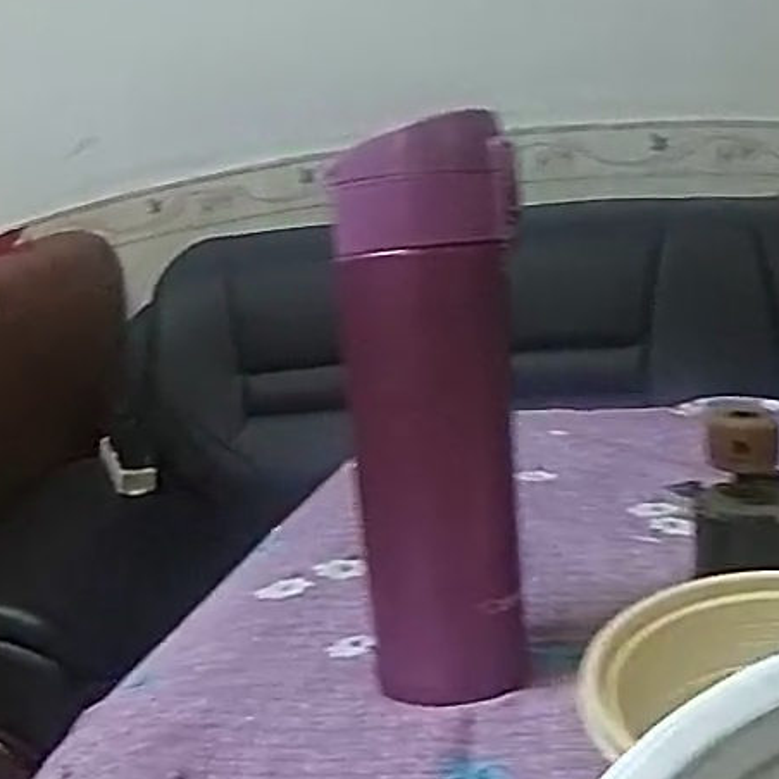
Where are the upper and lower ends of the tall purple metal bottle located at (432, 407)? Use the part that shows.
(420, 112) and (454, 706)
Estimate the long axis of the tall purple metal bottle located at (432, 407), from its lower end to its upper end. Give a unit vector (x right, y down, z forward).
[-0.08, -0.99, -0.12]
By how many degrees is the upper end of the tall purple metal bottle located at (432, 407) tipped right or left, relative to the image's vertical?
3 degrees left
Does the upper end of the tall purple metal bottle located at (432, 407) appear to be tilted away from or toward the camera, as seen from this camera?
toward
